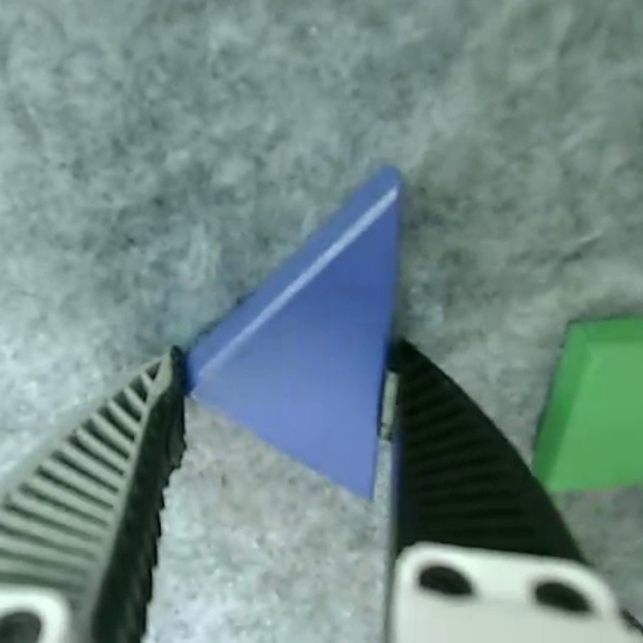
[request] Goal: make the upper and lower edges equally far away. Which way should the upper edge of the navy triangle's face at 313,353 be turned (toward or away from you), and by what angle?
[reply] Turn it 37° away from me
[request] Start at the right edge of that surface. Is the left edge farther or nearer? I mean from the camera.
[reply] Nearer
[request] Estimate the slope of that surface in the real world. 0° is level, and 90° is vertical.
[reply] 1°
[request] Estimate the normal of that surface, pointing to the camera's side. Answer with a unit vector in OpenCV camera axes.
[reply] x=0.16, y=0.55, z=-0.82
